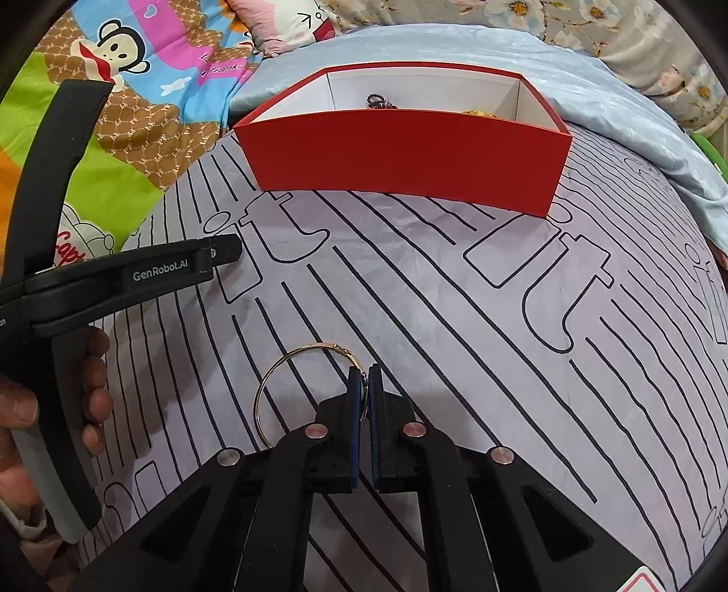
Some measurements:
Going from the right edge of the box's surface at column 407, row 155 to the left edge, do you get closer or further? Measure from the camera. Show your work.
Normal (right, down, forward): (-0.28, 0.84, -0.47)
Result: Further.

